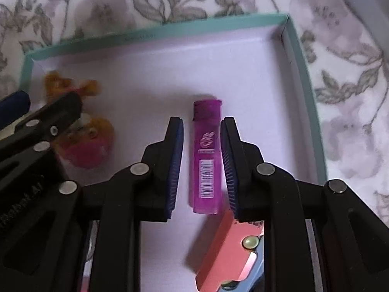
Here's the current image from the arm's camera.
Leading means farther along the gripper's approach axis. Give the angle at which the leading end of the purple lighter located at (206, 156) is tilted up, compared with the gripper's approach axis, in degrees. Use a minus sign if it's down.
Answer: 52
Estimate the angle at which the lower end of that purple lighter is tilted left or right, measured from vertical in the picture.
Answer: Left by 1°.
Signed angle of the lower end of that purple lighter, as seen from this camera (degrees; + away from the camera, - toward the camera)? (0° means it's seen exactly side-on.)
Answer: 0
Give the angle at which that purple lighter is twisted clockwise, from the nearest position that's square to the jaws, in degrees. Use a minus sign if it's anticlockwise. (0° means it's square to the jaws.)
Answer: 1
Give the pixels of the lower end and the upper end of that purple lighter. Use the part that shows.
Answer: (205, 214) and (207, 97)
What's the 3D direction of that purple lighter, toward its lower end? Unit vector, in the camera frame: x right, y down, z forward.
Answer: x=-0.02, y=1.00, z=-0.05
